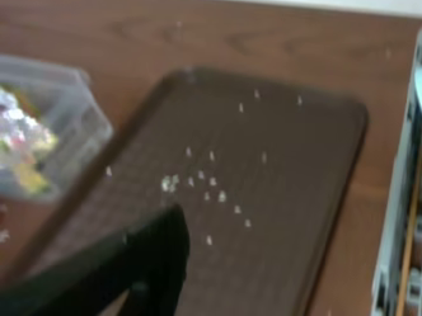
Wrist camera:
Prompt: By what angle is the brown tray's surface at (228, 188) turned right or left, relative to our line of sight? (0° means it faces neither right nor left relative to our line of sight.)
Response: 18 degrees left

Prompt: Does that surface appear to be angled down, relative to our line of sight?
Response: no

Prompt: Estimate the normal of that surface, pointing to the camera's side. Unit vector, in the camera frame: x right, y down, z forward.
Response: (-0.29, -0.54, -0.79)

